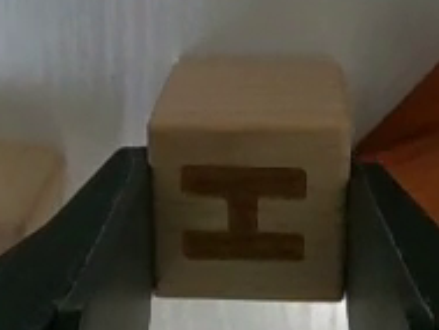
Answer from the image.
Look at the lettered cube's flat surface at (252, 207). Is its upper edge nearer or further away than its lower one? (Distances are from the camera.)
nearer
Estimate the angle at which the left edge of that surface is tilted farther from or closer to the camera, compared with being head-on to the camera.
1° farther from the camera
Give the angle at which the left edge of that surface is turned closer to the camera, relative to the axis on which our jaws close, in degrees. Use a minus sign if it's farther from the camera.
-1
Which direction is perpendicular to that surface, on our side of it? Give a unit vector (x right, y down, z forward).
[-0.05, 0.41, -0.91]
